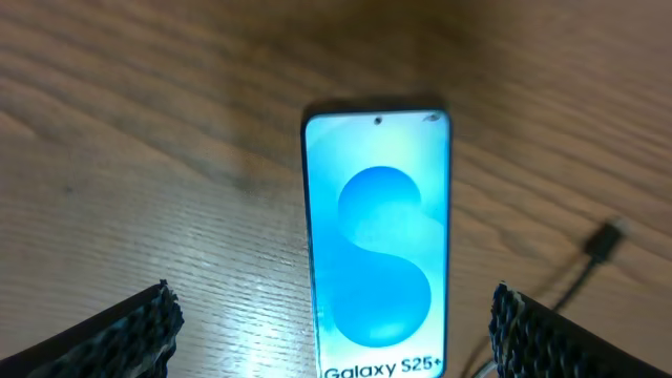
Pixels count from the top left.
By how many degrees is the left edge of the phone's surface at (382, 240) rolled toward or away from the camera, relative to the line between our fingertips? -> 7° toward.
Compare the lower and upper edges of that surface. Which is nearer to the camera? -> Upper.
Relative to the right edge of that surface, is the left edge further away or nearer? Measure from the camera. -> Nearer.
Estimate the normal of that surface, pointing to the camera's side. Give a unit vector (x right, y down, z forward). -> x=0.12, y=0.20, z=-0.97
